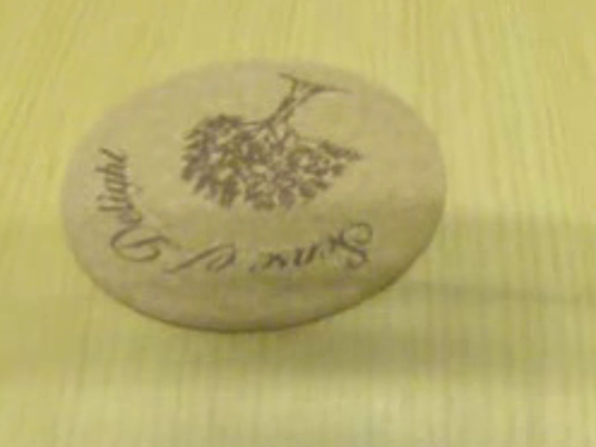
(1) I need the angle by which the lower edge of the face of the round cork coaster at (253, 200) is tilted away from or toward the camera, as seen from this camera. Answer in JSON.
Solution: {"direction": "toward", "degrees": 39}
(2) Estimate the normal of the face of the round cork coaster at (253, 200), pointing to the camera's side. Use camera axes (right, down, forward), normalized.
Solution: x=-0.01, y=-0.60, z=-0.80
